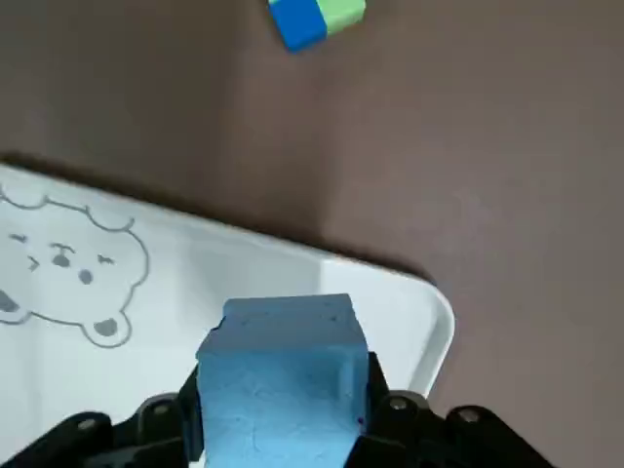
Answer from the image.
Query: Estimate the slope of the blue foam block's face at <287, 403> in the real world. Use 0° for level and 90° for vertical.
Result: 12 deg.
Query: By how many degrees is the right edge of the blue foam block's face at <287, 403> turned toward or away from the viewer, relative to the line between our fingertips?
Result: Away by 3 deg.
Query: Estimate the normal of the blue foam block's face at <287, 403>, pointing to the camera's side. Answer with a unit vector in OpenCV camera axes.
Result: (0.04, 0.07, -1.00)
